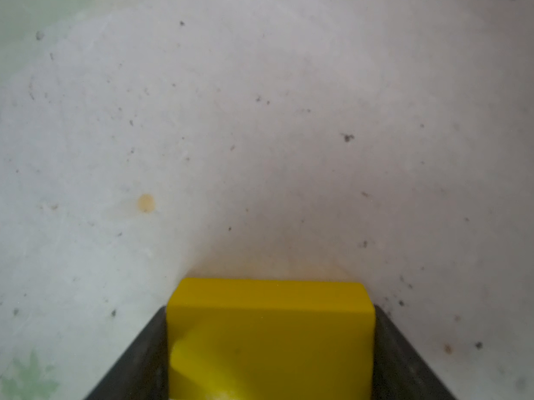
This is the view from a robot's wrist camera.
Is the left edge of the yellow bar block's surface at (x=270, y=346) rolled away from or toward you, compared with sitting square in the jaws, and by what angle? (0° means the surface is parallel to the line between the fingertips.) Away by 1°
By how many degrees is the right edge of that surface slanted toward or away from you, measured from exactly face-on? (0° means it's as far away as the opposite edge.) Toward by 1°
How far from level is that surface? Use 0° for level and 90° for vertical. 10°
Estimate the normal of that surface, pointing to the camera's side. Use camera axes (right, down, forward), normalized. (-0.02, 0.07, -1.00)
